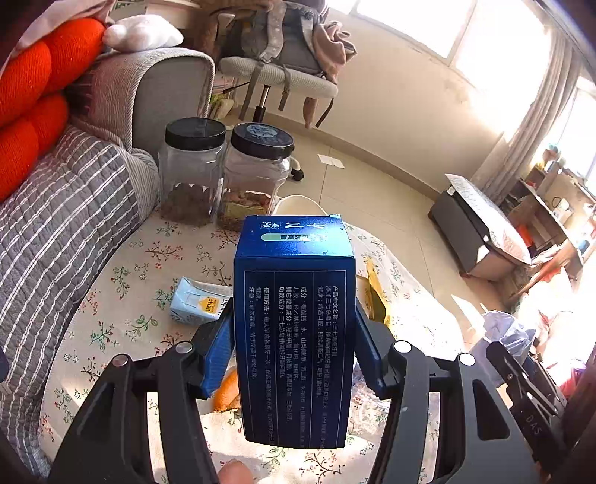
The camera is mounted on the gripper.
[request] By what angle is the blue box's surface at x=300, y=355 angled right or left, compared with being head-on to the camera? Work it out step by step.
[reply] Normal (right, down, forward): [0.01, -0.14, -0.99]
Result: right by 1°
